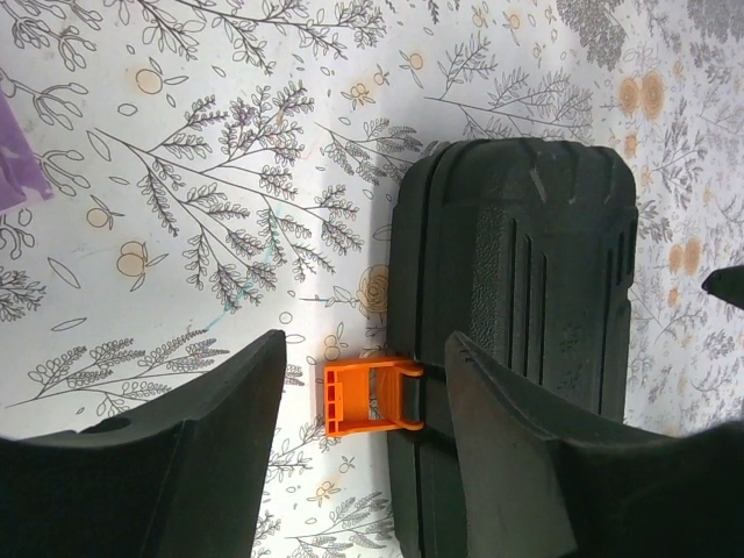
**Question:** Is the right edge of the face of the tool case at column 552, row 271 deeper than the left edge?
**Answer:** Yes

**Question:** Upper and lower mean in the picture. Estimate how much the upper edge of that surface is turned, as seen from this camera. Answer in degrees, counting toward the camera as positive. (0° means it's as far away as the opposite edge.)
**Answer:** 7

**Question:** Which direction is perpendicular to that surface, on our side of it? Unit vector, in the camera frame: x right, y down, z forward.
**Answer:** (0.57, 0.08, -0.82)

